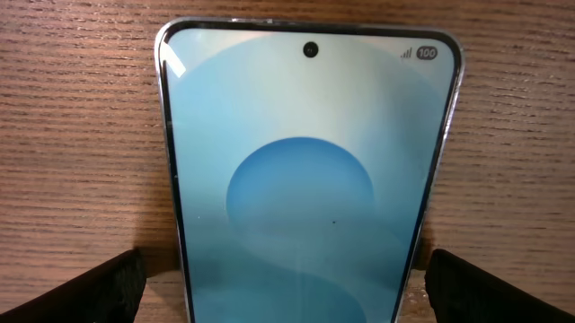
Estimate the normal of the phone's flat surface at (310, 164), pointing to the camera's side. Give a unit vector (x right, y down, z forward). (0.02, 0.35, -0.94)
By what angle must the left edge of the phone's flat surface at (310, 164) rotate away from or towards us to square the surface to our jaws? Turn it away from us by 2°
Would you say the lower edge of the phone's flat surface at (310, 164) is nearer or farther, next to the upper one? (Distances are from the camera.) Farther
